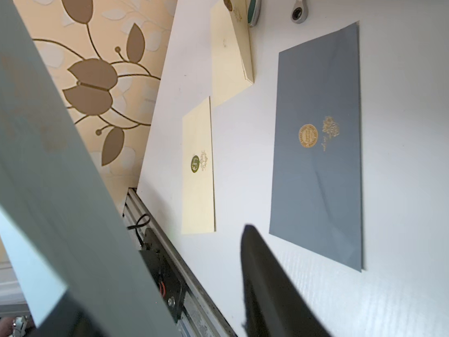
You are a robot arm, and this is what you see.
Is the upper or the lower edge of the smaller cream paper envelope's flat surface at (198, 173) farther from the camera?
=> Upper.
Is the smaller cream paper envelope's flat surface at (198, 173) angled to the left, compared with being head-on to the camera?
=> Yes.
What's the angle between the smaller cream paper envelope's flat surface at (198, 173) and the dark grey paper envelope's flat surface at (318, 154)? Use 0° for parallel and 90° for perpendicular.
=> 0 degrees.
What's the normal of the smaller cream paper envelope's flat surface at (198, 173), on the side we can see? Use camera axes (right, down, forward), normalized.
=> [-0.81, -0.10, -0.57]
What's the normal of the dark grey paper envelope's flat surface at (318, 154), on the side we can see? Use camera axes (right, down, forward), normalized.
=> [-0.81, -0.10, -0.58]
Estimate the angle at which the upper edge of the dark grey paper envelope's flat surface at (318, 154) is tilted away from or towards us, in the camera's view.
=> Away by 7 degrees.
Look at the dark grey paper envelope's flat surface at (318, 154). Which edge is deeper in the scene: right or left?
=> Left.
